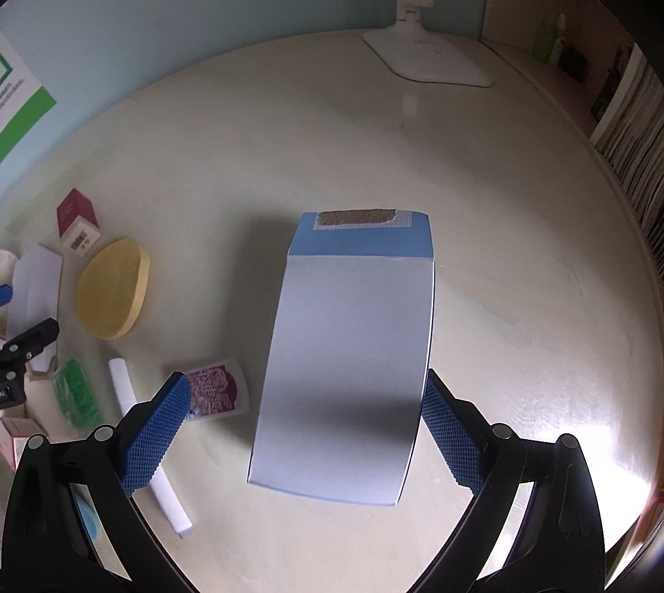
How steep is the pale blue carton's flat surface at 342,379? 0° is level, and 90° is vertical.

5°

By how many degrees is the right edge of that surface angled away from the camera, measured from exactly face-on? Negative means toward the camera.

-5

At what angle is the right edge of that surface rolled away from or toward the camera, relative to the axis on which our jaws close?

14° toward

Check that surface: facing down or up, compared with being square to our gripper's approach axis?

up

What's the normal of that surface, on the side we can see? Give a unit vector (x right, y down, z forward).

[-0.13, -0.25, -0.96]

